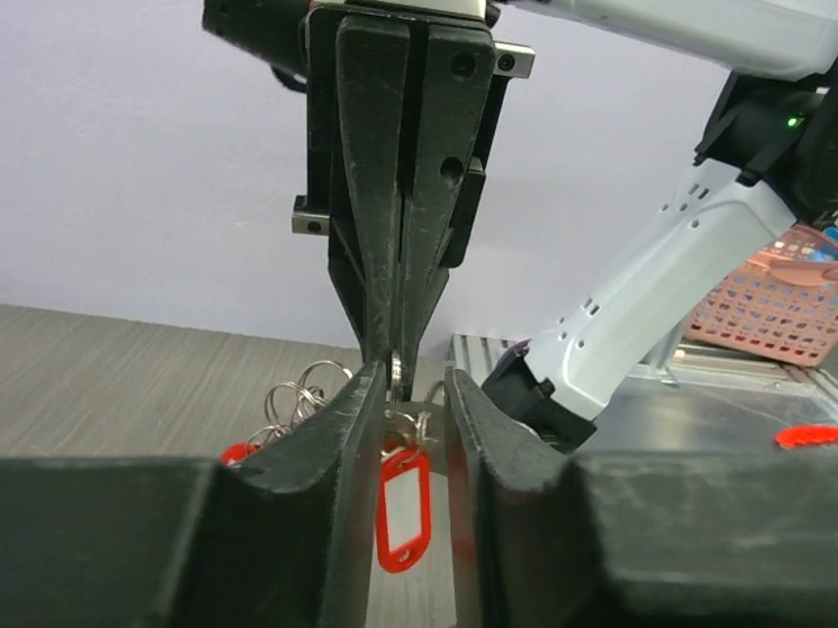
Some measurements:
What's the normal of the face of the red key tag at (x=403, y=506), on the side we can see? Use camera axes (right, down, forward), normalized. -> [0.32, -0.43, -0.84]
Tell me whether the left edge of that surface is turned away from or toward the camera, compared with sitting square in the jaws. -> Toward the camera.
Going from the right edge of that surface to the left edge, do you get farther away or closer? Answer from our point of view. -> Closer.
